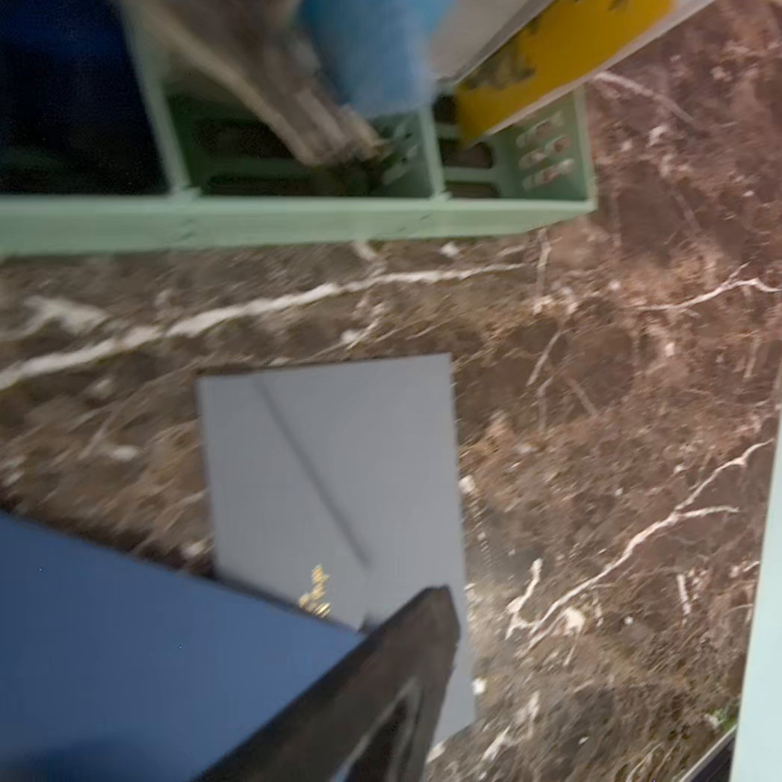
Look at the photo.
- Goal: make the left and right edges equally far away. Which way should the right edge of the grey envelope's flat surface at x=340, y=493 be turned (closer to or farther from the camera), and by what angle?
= turn it closer to the camera by 11°
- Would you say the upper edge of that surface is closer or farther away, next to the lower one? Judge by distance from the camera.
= closer
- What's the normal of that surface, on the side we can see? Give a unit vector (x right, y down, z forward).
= x=0.25, y=0.07, z=-0.97
